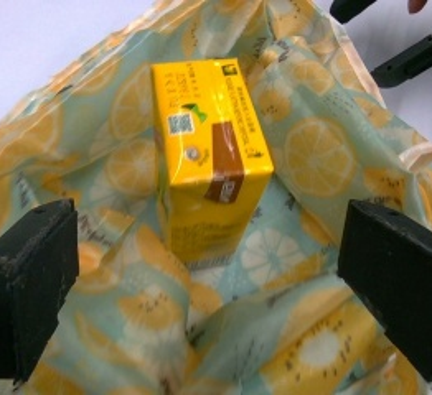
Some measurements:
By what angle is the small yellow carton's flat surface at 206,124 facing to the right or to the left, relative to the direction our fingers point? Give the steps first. Normal (right, down, forward): [0.14, -0.47, -0.87]
Fingers: [-0.10, -0.30, 0.95]
Result: 4° right.
